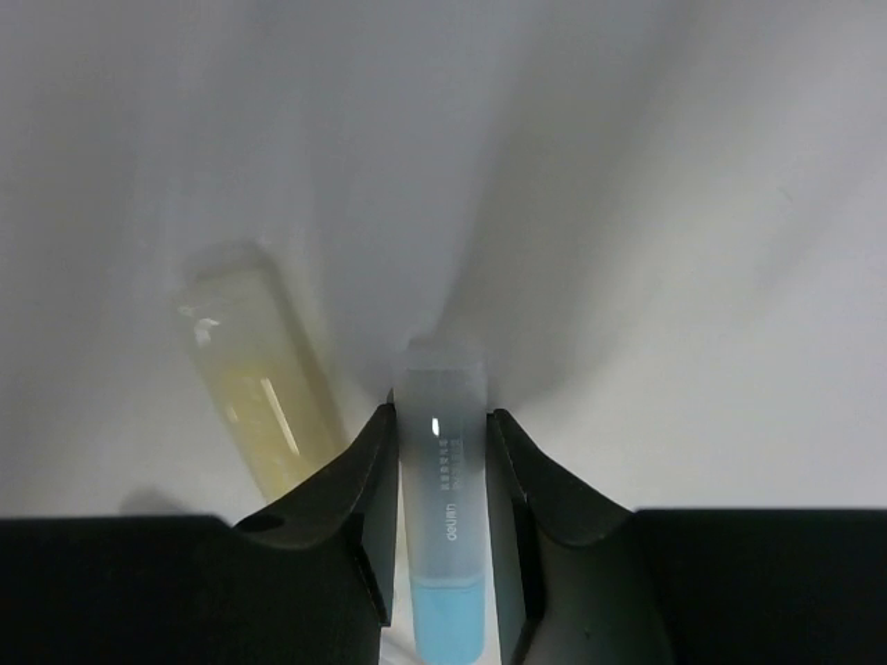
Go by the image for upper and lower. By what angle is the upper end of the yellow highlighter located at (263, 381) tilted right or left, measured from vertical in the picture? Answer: Left by 23 degrees
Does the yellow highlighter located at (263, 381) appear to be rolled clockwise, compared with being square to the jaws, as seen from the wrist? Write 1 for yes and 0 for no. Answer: 0
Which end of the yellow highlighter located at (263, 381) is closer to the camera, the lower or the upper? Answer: The upper end
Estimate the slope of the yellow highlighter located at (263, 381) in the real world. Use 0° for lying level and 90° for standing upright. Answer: 3 degrees
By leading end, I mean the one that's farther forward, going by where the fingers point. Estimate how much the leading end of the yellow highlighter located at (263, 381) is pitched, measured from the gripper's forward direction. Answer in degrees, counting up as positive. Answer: 68
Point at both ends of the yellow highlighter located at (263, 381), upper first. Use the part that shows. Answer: (219, 274) and (307, 484)
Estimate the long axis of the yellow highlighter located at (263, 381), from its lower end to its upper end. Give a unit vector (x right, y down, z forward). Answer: [-0.20, -0.88, -0.44]
